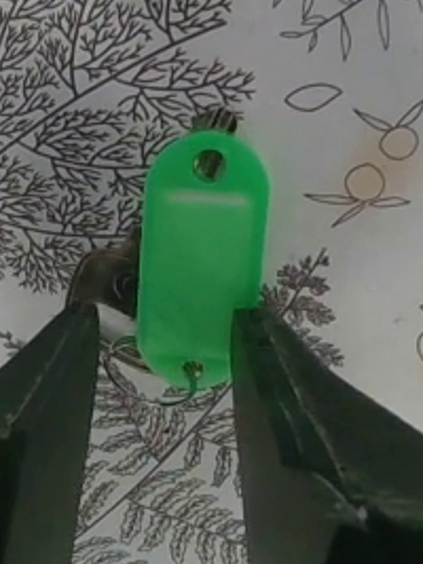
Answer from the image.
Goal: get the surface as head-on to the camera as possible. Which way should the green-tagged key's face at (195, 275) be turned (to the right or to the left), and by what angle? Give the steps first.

Normal (right, down, forward): (-0.02, 0.33, -0.94)
Result: turn it 2 deg right

